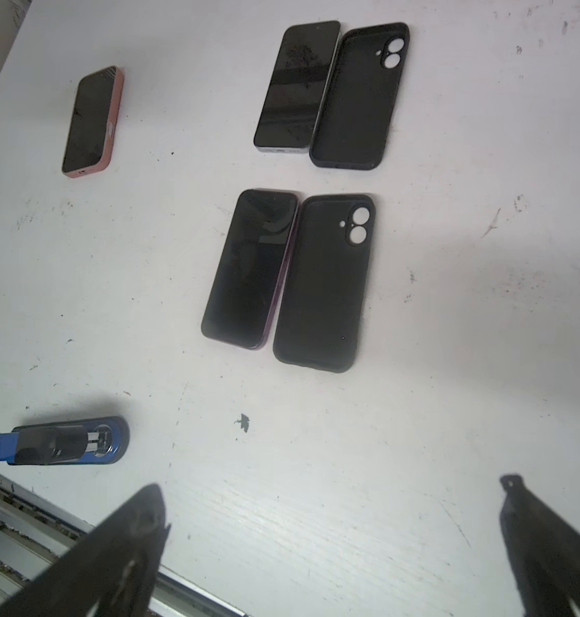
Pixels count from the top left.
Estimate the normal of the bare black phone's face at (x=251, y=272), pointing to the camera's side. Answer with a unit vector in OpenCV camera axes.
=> (-0.41, -0.23, -0.88)
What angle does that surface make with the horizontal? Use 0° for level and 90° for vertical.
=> 1°
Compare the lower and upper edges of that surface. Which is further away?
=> the upper edge
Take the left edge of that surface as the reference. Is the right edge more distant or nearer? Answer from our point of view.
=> nearer
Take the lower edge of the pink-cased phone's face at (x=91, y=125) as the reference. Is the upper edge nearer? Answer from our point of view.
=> no
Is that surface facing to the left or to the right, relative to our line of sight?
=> to the left
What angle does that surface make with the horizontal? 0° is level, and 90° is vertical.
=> 1°
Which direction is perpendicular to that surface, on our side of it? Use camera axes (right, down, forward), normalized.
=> (-0.40, -0.23, -0.89)
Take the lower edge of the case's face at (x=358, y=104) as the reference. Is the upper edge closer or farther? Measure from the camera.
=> farther
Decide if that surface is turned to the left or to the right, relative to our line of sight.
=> to the left
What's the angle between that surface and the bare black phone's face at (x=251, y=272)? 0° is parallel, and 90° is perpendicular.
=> 2°
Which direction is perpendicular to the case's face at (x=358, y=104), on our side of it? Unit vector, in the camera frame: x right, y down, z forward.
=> (-0.40, -0.26, -0.88)
